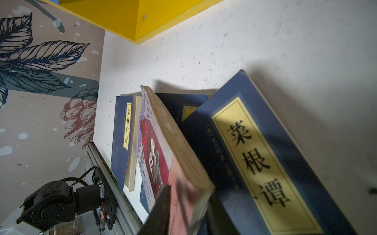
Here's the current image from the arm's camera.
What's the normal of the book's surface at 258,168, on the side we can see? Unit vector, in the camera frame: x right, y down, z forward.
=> [-0.68, 0.02, -0.73]
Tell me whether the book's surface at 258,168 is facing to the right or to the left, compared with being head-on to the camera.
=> left
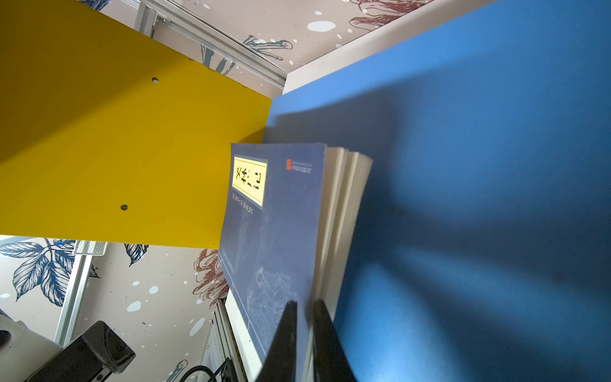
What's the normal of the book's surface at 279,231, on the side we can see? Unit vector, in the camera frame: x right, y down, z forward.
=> [-0.86, -0.08, -0.50]
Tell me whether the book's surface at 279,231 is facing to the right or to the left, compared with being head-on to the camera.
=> left
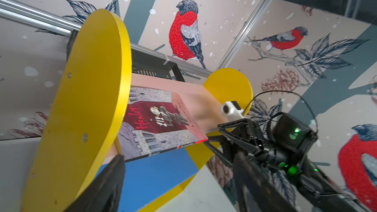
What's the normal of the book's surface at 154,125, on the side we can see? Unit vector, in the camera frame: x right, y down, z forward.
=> [0.57, -0.70, -0.42]
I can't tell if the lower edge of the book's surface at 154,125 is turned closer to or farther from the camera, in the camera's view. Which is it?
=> closer
